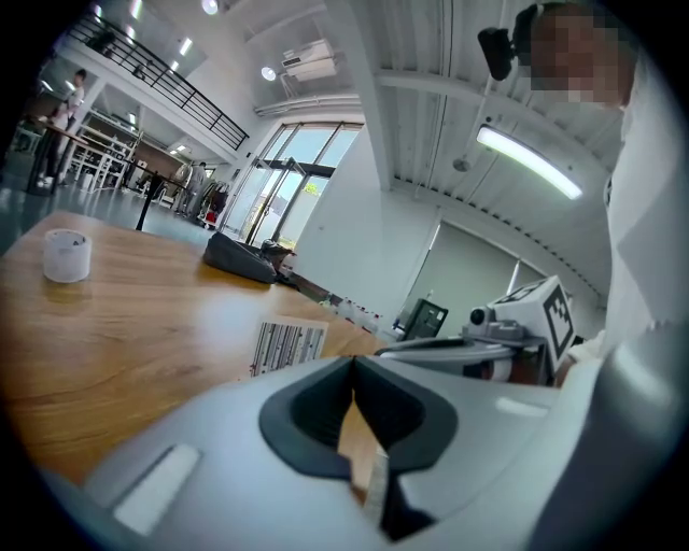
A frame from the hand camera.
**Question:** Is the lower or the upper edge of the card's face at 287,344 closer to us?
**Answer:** The upper edge.

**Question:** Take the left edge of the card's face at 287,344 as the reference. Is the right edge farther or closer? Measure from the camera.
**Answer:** Farther.

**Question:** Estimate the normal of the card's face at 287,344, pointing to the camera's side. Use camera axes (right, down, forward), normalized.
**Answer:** (0.69, 0.08, -0.72)

